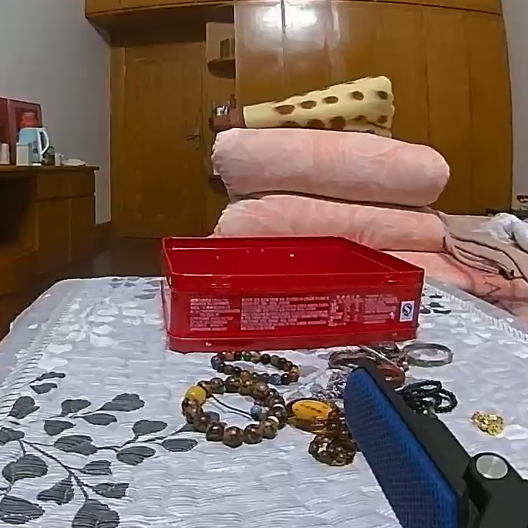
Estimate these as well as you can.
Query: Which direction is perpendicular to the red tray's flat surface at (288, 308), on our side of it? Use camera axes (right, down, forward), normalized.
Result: [0.24, 0.17, -0.96]
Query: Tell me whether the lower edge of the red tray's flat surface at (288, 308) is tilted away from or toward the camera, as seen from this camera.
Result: away
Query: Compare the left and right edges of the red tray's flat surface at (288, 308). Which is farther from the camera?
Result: right
